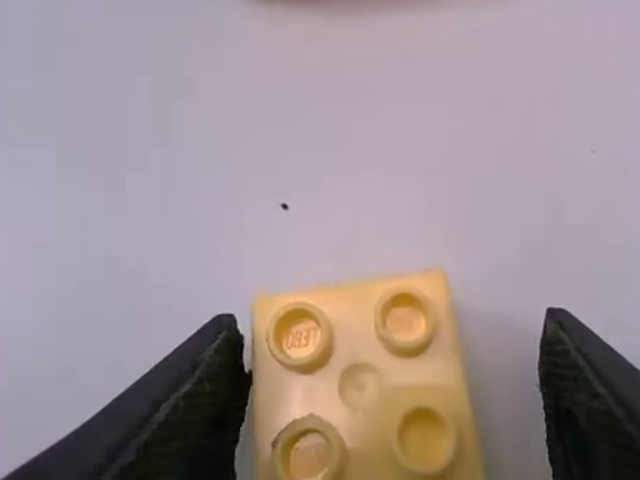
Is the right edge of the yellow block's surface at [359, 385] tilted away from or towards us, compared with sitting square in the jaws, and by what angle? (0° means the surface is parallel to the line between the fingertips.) away by 2 degrees
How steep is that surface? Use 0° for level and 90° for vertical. 3 degrees
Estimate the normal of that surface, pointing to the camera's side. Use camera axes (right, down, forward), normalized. x=-0.09, y=-0.33, z=-0.94
